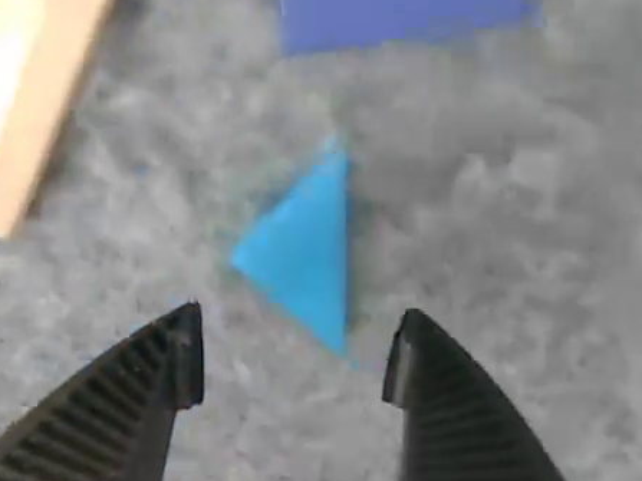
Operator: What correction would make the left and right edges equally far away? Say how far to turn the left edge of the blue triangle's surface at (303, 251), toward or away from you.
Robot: Turn it away from me by 5°.
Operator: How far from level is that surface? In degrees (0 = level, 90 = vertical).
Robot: 2°.
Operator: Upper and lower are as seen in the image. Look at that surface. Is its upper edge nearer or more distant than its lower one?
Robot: Nearer.
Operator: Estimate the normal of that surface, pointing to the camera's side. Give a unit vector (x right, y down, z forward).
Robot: x=0.10, y=0.44, z=-0.89
